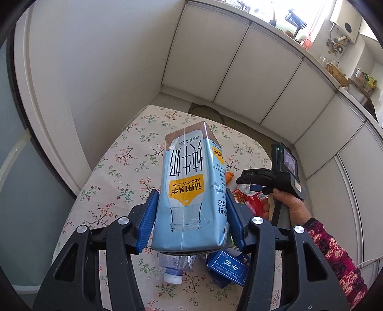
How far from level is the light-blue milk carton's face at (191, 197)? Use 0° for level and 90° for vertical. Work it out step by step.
Normal (right, down, forward): (-0.39, -0.55, -0.73)
Up: (0.30, -0.60, -0.75)
Result: 41 degrees.
